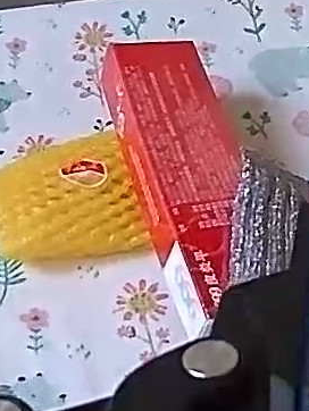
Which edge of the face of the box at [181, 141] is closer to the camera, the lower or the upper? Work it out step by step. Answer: Normal (right, down, forward): x=0.13, y=-0.57, z=-0.81
Result: Lower
